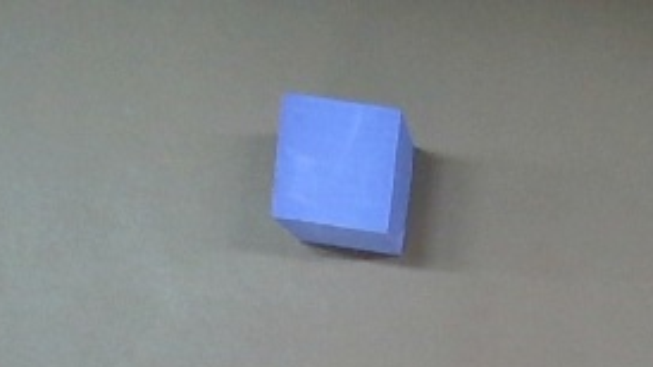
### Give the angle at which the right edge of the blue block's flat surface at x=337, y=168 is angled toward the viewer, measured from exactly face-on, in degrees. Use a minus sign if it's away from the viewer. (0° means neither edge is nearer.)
8

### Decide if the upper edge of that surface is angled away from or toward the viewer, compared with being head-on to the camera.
Away.

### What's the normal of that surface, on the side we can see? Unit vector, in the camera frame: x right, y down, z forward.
(-0.15, -0.21, -0.97)

